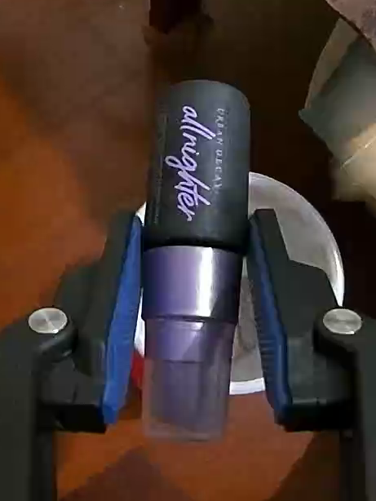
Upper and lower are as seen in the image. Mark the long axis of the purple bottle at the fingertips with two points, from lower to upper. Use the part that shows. [179, 439] and [205, 80]
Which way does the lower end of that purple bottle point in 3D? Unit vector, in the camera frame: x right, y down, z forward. [-0.08, 0.99, -0.15]
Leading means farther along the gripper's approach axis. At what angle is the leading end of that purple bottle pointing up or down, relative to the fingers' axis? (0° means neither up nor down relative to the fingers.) up by 49 deg
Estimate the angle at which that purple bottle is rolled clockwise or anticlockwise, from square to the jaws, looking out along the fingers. clockwise by 5 deg
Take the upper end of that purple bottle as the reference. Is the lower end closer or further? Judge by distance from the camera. closer
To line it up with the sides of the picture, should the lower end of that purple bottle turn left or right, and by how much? turn it right by 4 deg
